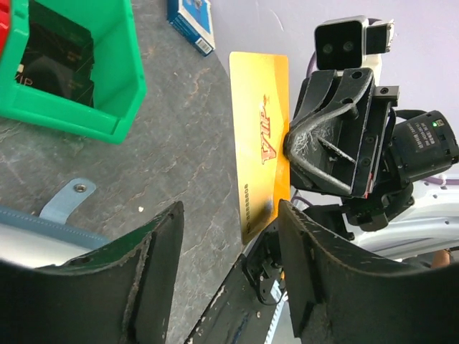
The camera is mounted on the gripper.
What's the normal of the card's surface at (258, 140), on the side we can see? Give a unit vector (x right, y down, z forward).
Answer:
x=0.80, y=0.10, z=-0.59
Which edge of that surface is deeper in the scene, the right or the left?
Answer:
the right edge
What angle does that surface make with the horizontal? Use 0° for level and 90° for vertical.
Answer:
28°
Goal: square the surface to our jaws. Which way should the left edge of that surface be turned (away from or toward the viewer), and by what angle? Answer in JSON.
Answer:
{"turn": "away", "degrees": 54}
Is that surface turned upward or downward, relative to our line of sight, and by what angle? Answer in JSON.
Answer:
{"direction": "down", "degrees": 4}
